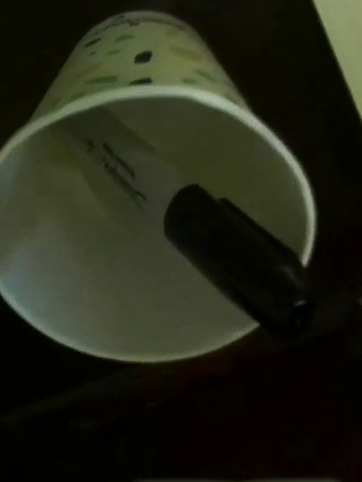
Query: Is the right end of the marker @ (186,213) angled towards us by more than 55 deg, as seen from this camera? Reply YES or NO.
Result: NO
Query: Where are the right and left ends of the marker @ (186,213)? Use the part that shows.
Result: (311,320) and (68,113)
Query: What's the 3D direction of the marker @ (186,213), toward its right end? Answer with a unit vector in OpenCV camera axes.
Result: x=0.55, y=0.51, z=-0.66
